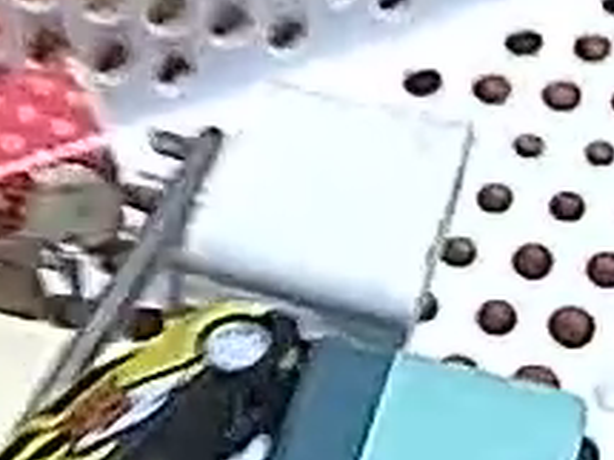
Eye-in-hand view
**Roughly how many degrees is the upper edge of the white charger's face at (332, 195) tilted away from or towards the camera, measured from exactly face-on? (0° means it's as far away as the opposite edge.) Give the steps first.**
Normal (right, down, forward): [0.03, -0.56, -0.83]
Result: 35° away

